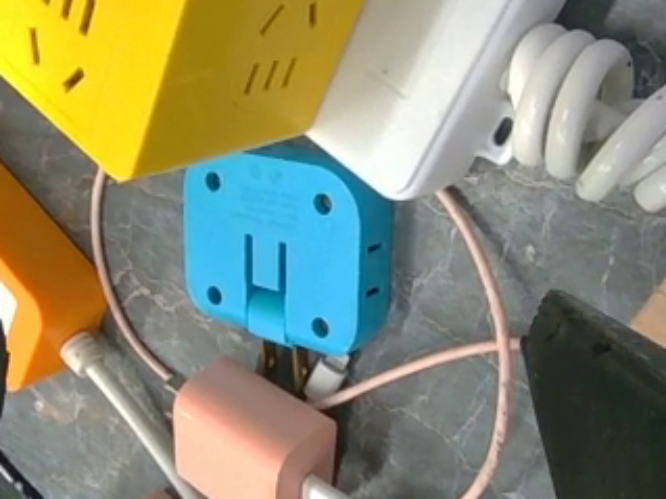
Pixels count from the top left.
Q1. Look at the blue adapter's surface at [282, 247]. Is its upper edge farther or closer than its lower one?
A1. closer

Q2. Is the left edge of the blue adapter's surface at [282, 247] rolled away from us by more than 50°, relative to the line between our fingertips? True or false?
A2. false

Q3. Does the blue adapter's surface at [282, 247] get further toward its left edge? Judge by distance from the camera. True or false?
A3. true

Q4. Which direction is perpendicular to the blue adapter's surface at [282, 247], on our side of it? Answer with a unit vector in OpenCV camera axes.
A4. (-0.58, 0.23, -0.78)

